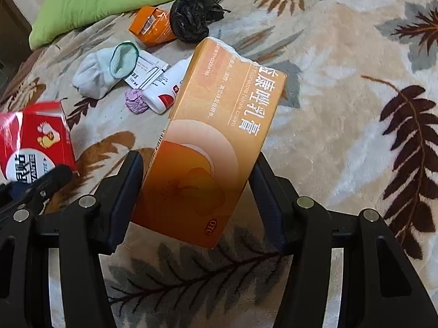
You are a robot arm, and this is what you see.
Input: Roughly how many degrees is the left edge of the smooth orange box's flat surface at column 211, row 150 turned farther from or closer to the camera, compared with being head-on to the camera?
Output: Closer by 4 deg
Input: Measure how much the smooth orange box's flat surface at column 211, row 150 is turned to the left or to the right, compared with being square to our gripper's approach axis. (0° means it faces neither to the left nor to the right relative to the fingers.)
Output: 0 deg
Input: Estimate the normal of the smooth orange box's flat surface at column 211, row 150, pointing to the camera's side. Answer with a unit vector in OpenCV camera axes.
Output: (0.11, 0.09, -0.99)
